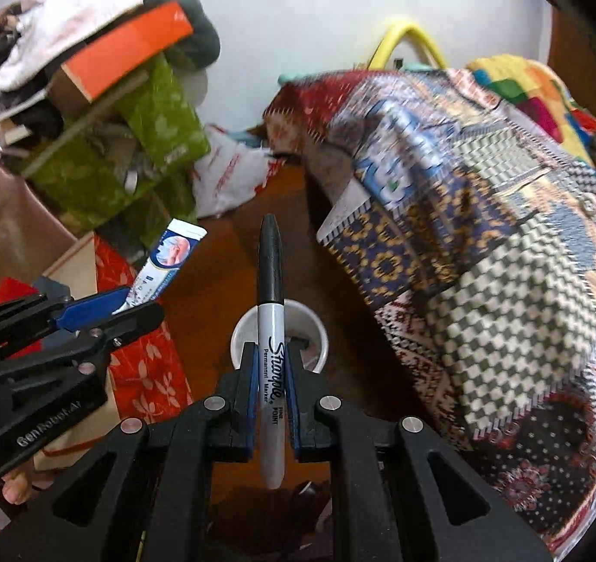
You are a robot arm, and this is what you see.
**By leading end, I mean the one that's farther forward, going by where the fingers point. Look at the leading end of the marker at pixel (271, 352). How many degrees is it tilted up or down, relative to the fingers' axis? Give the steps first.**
Ends: upper (269, 214); lower (272, 489)
Axis, lower to upper (right, down, forward): [-0.05, -0.95, 0.30]
Fingers: [-0.12, -0.24, 0.96]
Result: 59° up

